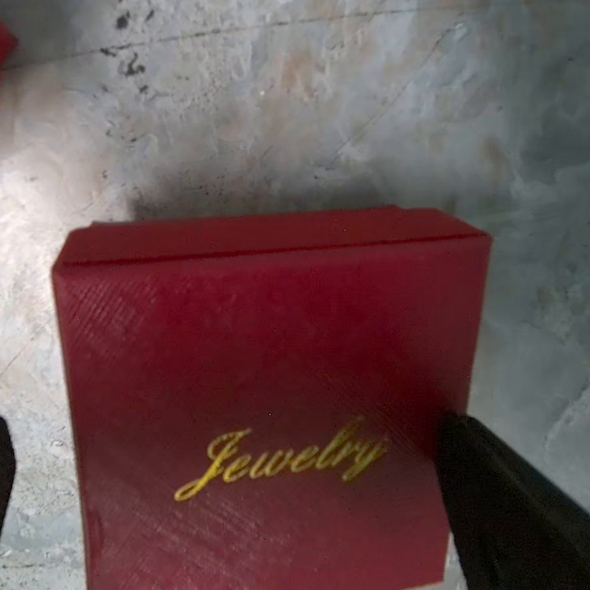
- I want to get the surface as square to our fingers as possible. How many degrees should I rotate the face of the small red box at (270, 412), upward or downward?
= Turn it 13° down.
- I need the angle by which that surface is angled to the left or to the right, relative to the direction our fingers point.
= 7° right.
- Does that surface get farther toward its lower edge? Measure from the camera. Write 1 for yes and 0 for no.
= 1
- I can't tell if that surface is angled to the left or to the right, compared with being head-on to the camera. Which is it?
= Right.
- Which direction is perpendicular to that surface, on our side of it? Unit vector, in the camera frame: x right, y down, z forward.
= (0.27, 0.43, -0.86)
